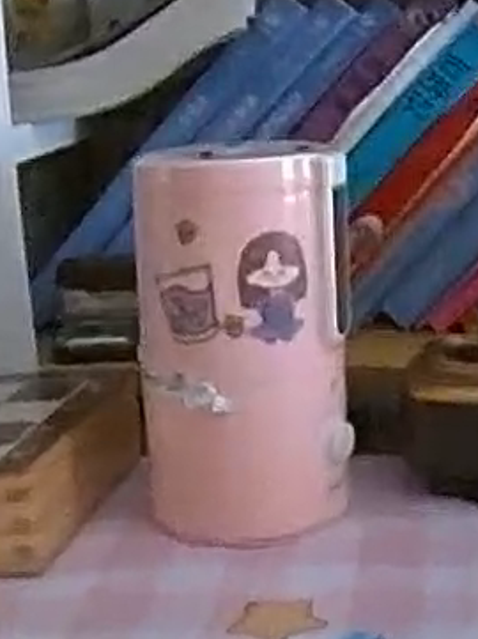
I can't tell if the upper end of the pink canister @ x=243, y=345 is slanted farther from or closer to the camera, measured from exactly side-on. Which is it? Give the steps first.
Ends: upper x=228, y=145; lower x=259, y=546
Axis, lower to upper (right, down, forward): x=-0.08, y=-0.97, z=-0.23
Result: Closer.

